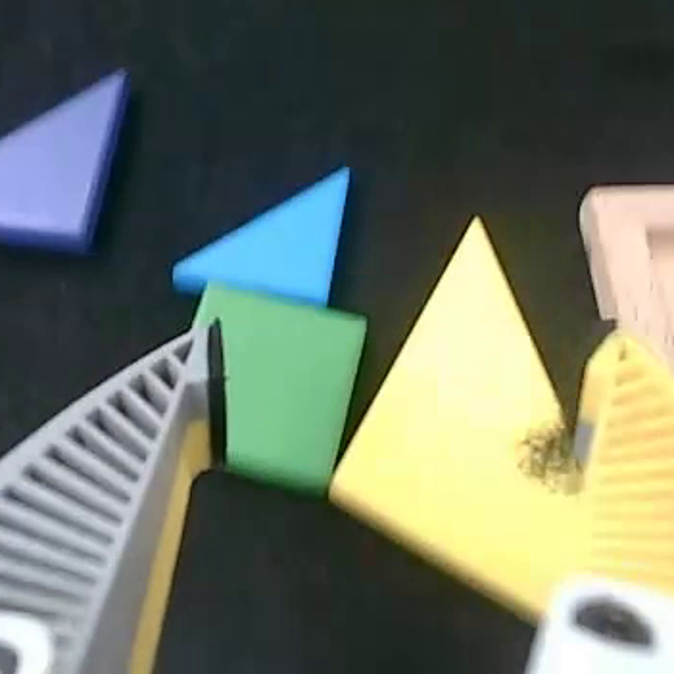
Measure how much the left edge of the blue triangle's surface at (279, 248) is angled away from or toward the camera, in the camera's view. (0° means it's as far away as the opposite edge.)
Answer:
Toward by 2 degrees.
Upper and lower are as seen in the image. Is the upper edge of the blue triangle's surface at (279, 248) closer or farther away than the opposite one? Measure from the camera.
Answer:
Farther away.
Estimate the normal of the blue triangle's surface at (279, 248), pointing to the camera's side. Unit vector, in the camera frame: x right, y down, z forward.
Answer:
[0.09, -0.37, -0.93]
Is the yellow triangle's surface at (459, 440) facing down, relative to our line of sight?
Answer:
No.
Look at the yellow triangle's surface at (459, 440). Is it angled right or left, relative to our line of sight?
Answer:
Right.
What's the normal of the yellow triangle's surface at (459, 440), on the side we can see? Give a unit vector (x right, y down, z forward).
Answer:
[0.10, -0.36, -0.93]
